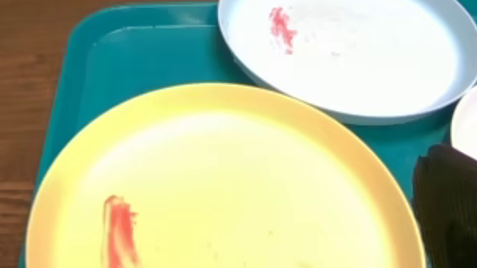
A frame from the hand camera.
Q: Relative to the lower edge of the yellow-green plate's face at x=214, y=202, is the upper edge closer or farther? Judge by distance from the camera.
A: farther
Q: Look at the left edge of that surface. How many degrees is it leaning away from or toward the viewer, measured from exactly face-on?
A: 2 degrees toward
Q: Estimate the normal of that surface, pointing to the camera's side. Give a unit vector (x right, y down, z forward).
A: x=0.05, y=-0.67, z=-0.74
